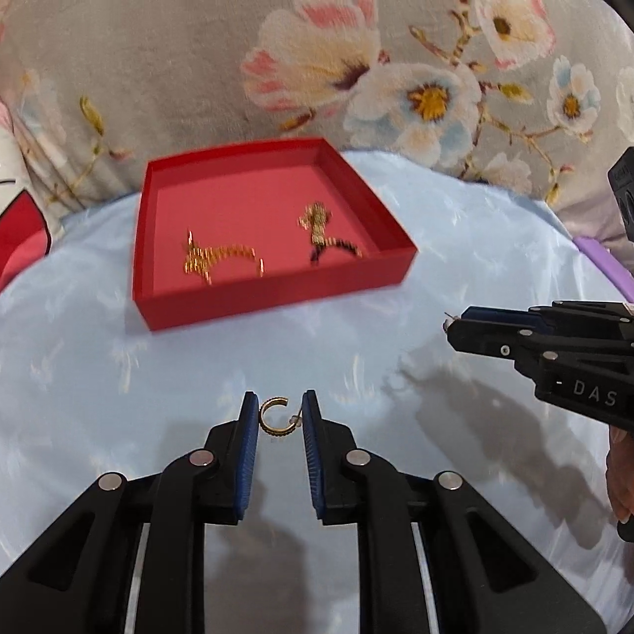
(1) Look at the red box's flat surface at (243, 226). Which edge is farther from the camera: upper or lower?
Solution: the upper edge
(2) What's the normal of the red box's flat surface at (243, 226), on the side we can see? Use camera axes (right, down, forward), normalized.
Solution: [0.13, -0.55, -0.82]
